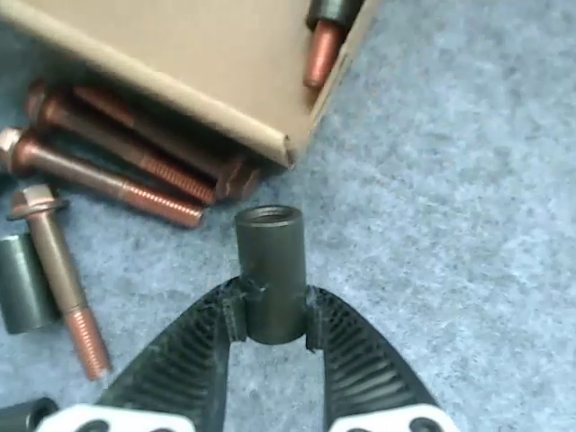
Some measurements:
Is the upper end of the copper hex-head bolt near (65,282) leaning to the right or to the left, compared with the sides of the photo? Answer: to the left
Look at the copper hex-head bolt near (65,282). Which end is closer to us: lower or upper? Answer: the upper end
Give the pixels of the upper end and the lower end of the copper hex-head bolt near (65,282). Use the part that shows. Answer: (28,187) and (101,376)
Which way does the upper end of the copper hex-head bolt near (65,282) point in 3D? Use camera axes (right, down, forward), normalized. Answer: (-0.26, -0.95, -0.16)
